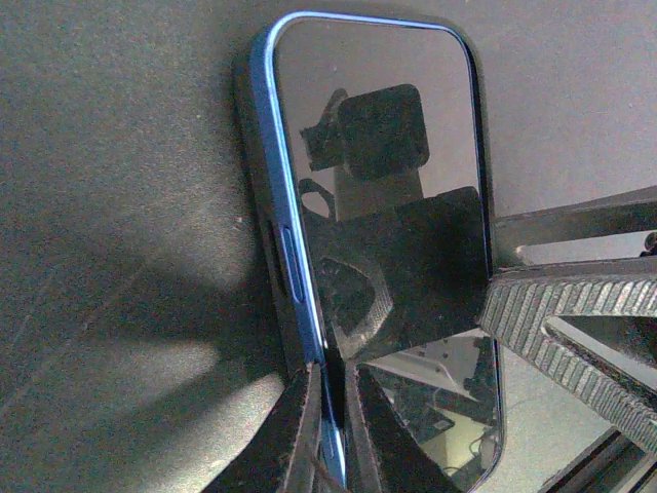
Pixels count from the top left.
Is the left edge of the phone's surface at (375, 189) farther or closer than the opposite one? closer
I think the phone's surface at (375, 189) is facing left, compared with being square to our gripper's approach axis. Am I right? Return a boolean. false
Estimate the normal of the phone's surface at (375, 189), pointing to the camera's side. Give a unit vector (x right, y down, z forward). (0.53, 0.06, -0.84)
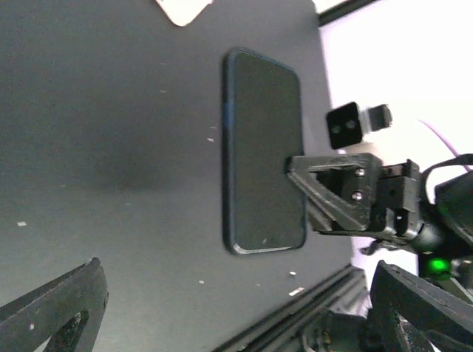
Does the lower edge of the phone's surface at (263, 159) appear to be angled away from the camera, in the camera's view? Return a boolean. false
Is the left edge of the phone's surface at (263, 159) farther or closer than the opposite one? closer
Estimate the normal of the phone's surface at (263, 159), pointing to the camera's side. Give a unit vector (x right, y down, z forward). (0.65, -0.13, -0.75)
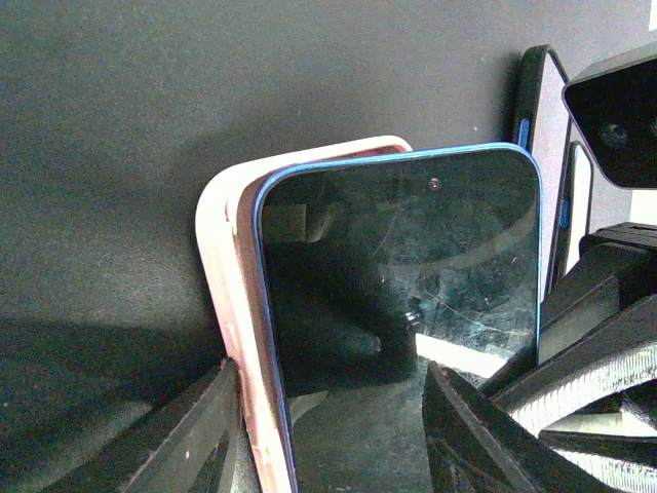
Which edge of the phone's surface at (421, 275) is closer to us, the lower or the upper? upper
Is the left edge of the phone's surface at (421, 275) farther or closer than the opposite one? closer
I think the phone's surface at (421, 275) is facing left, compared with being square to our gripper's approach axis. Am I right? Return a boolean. false
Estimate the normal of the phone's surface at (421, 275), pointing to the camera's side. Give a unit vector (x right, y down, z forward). (0.28, 0.22, -0.93)
